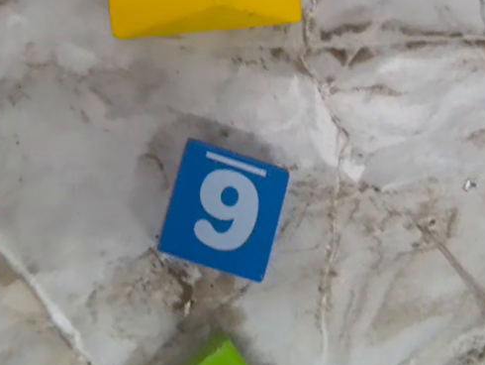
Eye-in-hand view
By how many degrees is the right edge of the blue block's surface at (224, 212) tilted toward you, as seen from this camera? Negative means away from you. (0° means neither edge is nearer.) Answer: -6
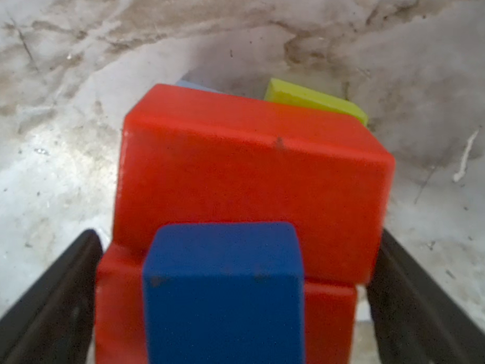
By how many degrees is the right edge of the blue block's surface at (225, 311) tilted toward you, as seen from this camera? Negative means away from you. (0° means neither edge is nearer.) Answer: 3
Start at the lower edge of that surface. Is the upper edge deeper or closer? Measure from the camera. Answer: closer
